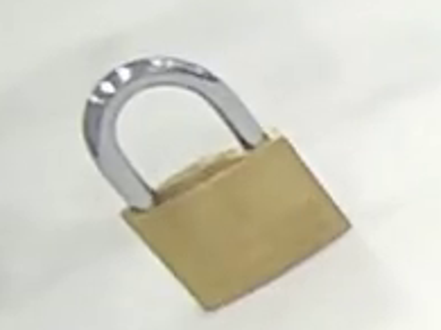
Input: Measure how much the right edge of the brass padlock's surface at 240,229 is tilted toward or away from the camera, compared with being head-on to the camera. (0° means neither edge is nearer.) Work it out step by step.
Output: Normal (right, down, forward): (0.11, 0.34, -0.94)
Result: away from the camera by 7°
